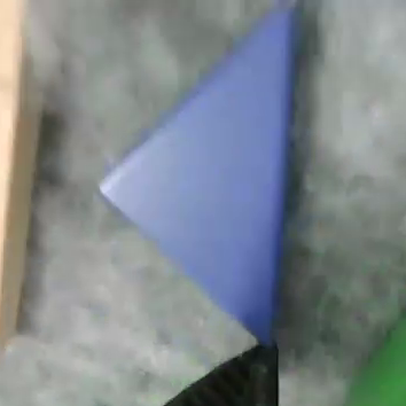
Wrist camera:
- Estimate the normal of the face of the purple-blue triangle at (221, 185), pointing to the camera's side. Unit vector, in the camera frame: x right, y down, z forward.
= (-0.22, 0.34, -0.92)
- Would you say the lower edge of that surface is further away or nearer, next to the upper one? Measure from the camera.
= further away
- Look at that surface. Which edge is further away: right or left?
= left
